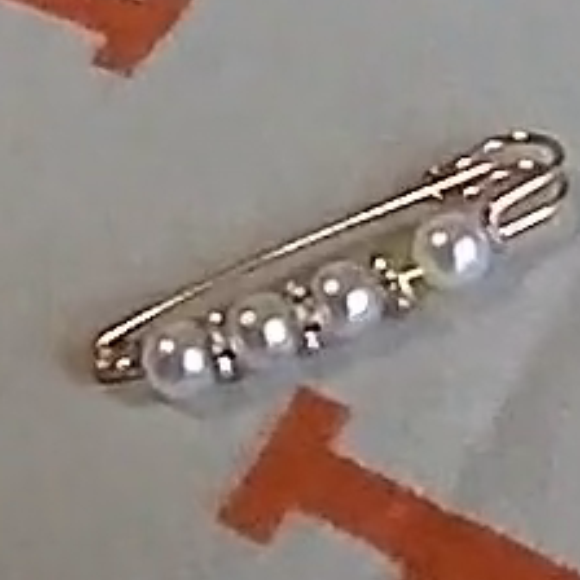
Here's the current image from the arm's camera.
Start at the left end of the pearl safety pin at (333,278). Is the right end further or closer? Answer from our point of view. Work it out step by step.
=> Ends: right (573,171); left (94,387)
Axis, left to right (right, down, forward): x=0.90, y=-0.41, z=0.14
Result: Further.
